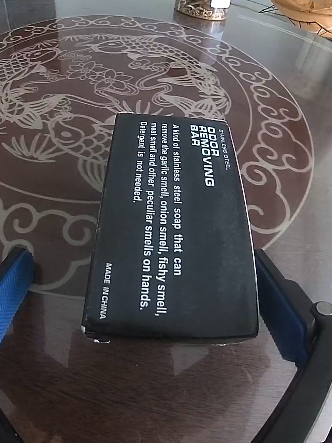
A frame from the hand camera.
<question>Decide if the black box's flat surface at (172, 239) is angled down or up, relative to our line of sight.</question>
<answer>Up</answer>
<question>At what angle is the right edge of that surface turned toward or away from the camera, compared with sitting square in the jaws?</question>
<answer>1 degree away</answer>
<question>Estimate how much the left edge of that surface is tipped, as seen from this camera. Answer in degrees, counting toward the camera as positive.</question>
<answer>9</answer>
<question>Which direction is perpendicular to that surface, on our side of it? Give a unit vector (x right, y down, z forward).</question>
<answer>(0.13, -0.48, -0.87)</answer>
